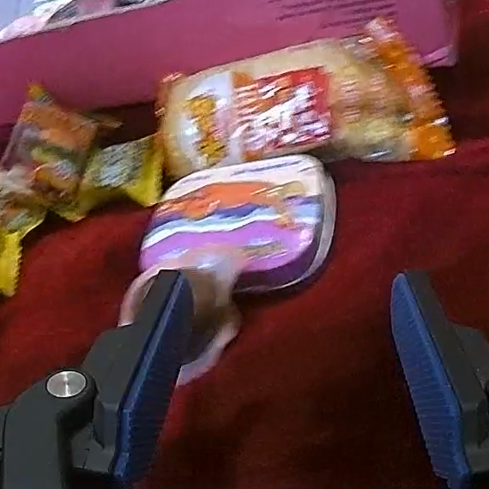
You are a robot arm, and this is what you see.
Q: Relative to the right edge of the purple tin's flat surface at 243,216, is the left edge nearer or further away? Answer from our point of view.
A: Further away.
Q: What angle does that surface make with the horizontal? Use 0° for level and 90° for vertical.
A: 3°.
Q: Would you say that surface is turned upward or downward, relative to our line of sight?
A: Up.
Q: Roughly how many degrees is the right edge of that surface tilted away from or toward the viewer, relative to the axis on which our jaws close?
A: 18° toward.
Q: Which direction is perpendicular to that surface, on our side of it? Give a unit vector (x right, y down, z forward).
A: x=-0.36, y=-0.63, z=-0.69
